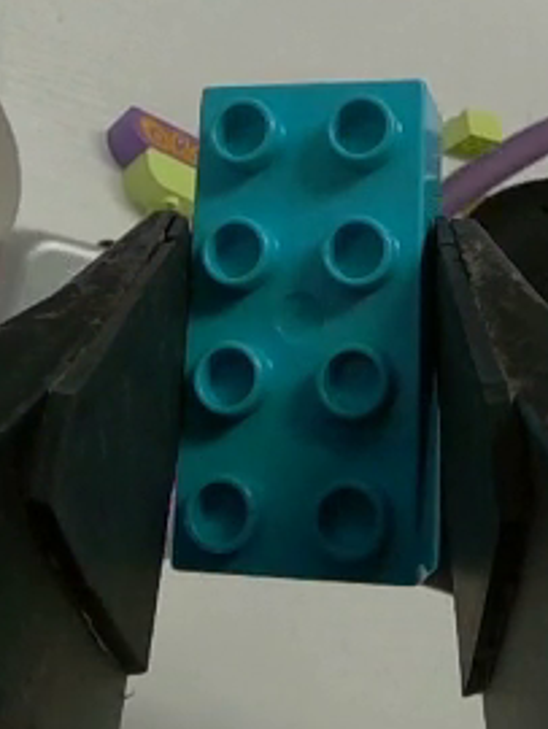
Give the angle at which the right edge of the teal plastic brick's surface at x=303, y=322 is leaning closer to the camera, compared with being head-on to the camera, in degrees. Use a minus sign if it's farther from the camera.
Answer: 11
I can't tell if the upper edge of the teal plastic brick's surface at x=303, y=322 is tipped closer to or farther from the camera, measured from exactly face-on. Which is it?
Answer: farther
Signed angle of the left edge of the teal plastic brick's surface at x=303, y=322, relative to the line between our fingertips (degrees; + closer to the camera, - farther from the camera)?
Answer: -8
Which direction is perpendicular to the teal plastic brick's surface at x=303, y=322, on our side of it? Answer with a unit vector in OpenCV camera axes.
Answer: [-0.22, -0.13, -0.97]
